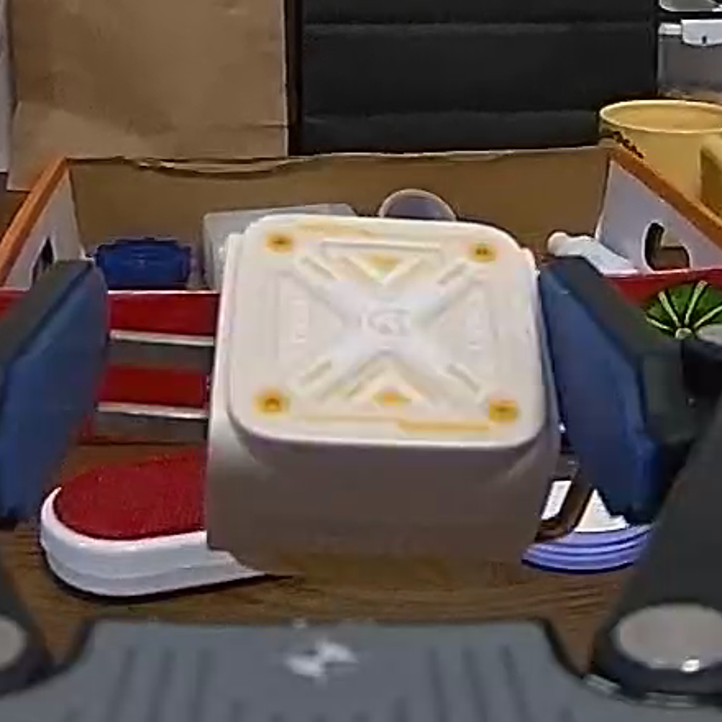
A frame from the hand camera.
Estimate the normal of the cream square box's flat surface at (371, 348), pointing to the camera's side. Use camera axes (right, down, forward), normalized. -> (0.04, -0.59, -0.81)
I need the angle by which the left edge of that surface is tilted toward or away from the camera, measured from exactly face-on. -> 4 degrees toward the camera.
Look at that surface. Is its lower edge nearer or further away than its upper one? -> Nearer.
